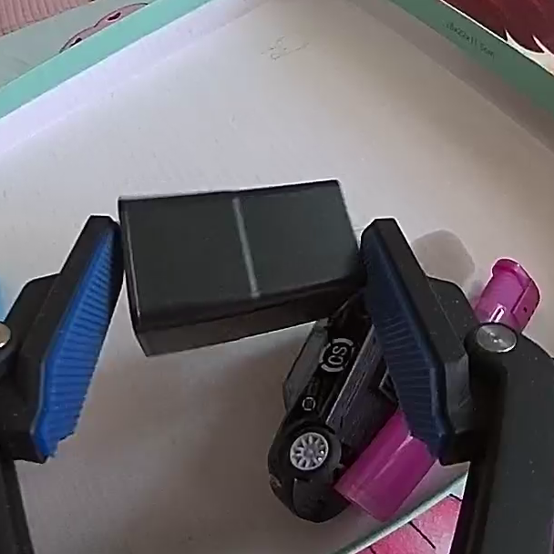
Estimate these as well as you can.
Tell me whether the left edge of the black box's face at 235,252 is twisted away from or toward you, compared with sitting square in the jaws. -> toward me
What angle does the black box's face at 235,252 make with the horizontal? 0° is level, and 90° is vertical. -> 28°
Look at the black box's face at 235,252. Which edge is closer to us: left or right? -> the left edge
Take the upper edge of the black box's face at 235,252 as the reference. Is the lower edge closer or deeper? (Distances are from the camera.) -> closer
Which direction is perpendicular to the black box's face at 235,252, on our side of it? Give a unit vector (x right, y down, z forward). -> [0.22, -0.20, -0.95]
